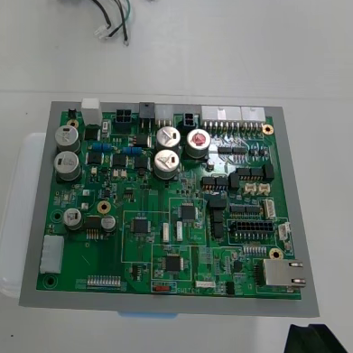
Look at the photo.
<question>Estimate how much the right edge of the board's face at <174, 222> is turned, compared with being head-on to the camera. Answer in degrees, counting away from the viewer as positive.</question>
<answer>5</answer>
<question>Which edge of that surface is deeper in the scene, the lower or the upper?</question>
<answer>the upper edge</answer>
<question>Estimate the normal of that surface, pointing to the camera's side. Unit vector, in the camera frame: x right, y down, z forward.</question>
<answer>(0.08, -0.38, -0.92)</answer>
